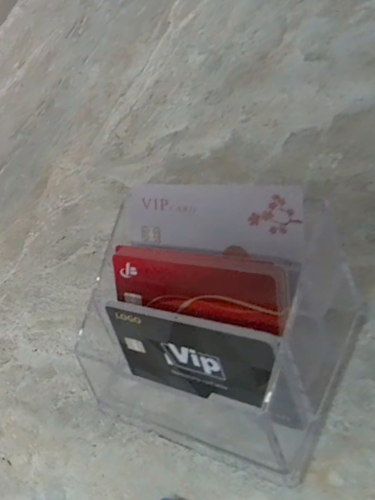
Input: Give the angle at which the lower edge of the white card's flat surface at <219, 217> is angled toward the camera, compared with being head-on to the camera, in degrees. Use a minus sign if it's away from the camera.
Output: -7
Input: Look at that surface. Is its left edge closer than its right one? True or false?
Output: False
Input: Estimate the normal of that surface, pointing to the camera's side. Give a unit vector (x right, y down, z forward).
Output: x=-0.52, y=0.13, z=-0.84
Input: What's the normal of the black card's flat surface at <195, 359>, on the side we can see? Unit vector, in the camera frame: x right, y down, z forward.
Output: x=-0.47, y=0.59, z=-0.65
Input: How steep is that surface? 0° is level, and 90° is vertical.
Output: 68 deg
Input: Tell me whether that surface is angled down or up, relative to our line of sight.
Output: Down
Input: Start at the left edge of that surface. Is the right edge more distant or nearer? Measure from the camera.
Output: Nearer
